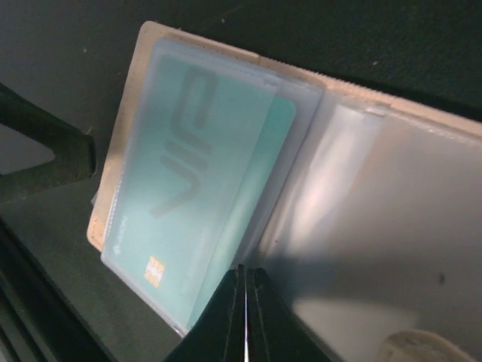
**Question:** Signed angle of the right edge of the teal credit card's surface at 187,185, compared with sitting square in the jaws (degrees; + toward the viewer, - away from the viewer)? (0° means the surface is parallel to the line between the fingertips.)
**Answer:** 31

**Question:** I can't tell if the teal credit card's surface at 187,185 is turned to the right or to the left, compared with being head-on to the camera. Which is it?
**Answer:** Left.

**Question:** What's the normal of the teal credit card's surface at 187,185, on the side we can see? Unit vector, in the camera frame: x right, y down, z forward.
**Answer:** (-0.53, 0.06, -0.85)

